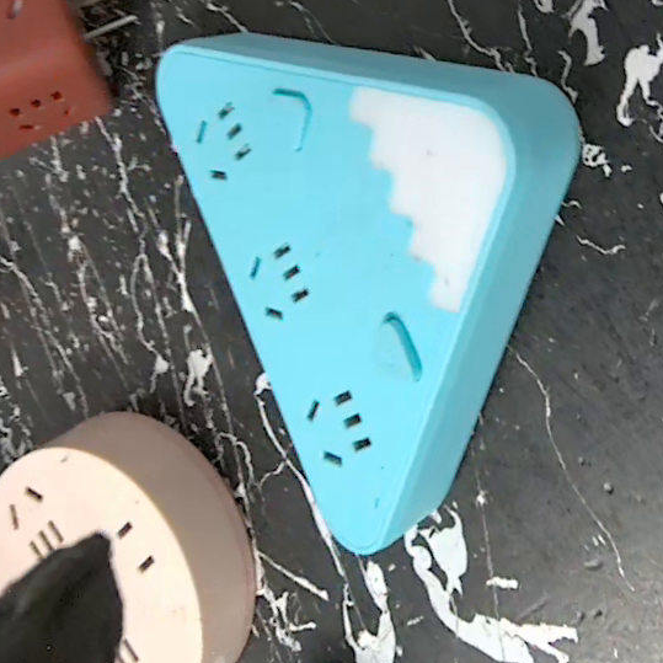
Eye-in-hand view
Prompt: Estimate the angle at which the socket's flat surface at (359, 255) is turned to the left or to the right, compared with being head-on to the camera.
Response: 45 degrees to the left

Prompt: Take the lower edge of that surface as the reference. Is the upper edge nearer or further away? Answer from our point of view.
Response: nearer

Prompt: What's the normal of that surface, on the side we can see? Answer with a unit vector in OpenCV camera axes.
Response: x=-0.70, y=0.31, z=-0.64

